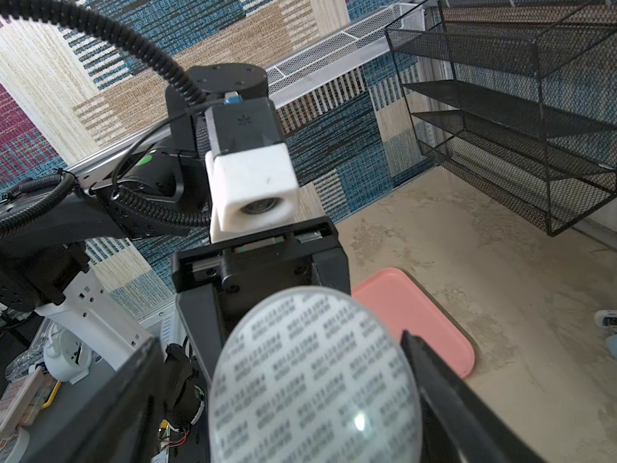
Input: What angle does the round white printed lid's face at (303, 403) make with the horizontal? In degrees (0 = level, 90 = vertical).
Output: 32 deg
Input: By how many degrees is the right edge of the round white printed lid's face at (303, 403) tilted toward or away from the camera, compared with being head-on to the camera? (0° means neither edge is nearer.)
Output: 2 deg away from the camera
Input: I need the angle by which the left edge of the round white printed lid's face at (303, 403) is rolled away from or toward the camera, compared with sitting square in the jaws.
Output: 1 deg away from the camera
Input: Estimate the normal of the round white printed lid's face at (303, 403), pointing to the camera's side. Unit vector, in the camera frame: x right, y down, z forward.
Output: x=0.05, y=-0.45, z=-0.89
